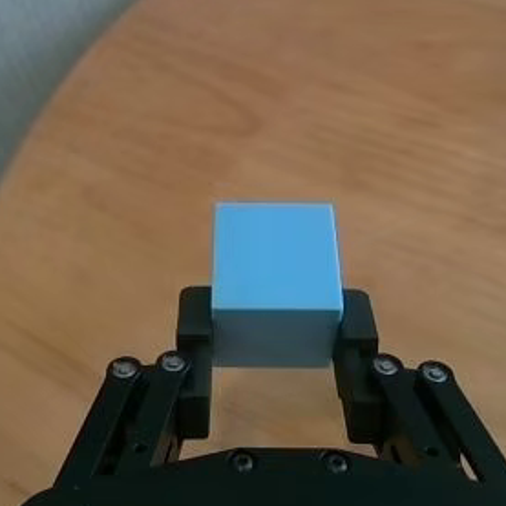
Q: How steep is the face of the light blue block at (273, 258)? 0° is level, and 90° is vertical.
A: 12°.
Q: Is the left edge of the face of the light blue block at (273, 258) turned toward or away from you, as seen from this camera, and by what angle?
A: Toward by 3°.
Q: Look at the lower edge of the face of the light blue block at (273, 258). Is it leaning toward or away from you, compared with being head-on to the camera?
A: Toward.
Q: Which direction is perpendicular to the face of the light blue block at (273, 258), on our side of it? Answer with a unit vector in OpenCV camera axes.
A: x=0.02, y=-0.65, z=-0.76
